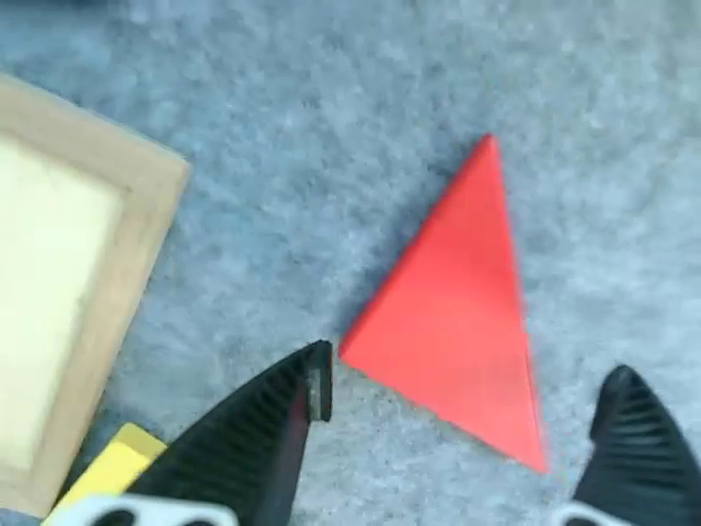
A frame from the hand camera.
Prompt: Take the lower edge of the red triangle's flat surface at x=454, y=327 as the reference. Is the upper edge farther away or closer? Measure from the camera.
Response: Closer

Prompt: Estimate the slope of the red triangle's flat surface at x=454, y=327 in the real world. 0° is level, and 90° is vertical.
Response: 1°

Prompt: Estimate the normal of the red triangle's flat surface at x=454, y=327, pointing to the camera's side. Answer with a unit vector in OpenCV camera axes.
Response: x=-0.01, y=0.34, z=-0.94

